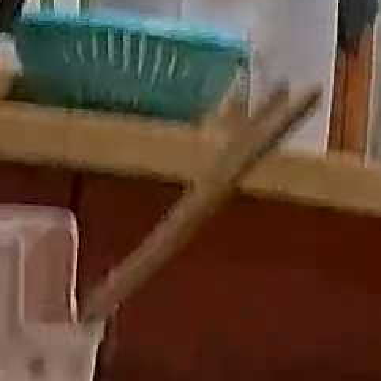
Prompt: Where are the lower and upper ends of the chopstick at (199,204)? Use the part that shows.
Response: (84,324) and (310,82)

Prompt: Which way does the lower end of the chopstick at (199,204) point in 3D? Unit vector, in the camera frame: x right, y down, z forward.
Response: [-0.68, 0.72, 0.16]

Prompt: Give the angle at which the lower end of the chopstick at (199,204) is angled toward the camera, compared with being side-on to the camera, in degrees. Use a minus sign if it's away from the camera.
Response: -10

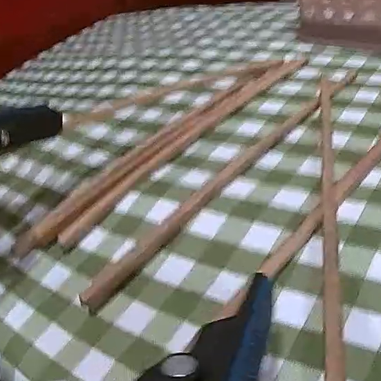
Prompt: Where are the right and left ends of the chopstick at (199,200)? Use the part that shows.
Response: (320,99) and (84,306)

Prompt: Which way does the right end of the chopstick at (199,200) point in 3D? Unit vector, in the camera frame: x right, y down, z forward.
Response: [0.68, -0.57, 0.46]

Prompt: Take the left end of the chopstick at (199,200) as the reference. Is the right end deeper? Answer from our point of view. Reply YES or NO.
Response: YES

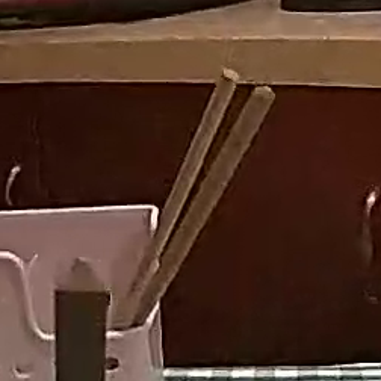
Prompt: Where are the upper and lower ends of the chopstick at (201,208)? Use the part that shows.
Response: (268,85) and (132,330)

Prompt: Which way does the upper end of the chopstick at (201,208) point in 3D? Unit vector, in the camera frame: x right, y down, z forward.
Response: [0.38, -0.70, -0.60]

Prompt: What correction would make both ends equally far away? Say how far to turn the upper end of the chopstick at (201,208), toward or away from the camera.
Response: turn it 39° away from the camera

